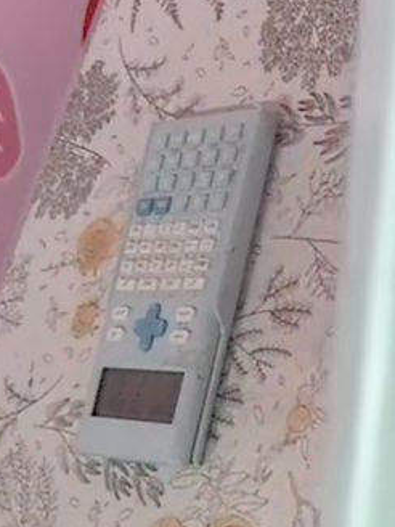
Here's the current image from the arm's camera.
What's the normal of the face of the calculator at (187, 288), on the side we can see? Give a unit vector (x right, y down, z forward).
(-0.70, -0.32, -0.63)
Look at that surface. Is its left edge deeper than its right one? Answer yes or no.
Yes.
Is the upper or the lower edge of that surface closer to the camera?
Lower.
